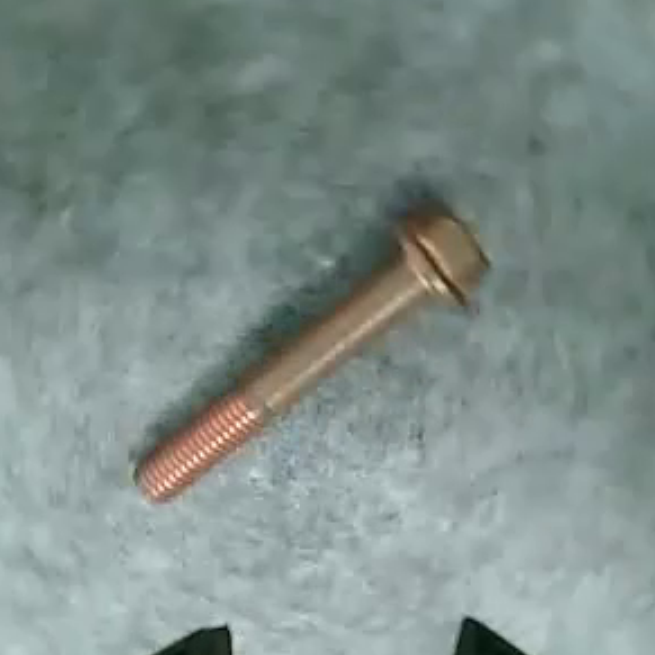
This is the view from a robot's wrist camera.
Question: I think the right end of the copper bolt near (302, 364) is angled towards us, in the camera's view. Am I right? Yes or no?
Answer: Yes

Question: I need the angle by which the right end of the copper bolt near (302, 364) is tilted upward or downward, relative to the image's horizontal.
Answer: 39° up

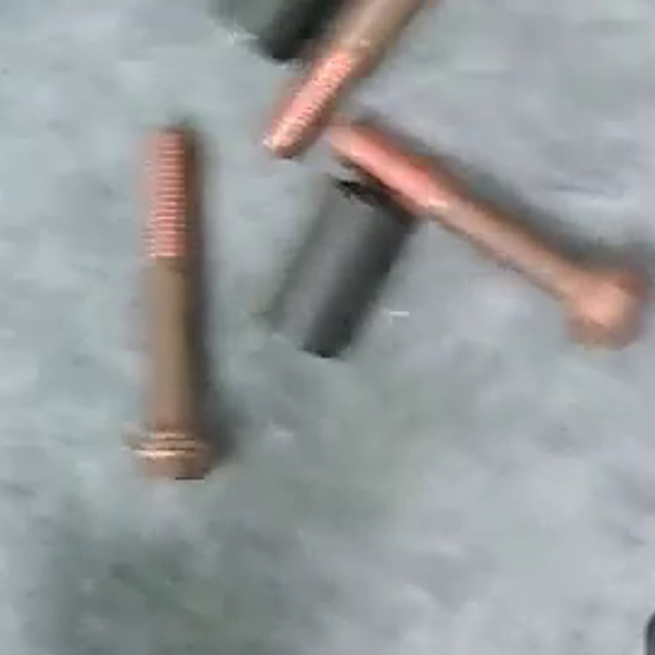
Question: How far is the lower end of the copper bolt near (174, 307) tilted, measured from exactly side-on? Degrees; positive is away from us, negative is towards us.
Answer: -4

